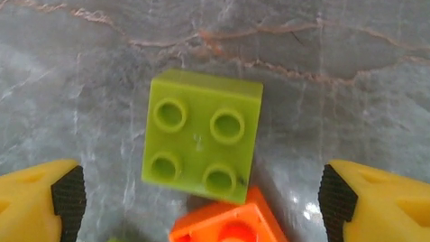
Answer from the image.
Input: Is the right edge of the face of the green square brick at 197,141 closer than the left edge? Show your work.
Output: Normal (right, down, forward): x=-0.14, y=0.30, z=-0.95
Result: Yes
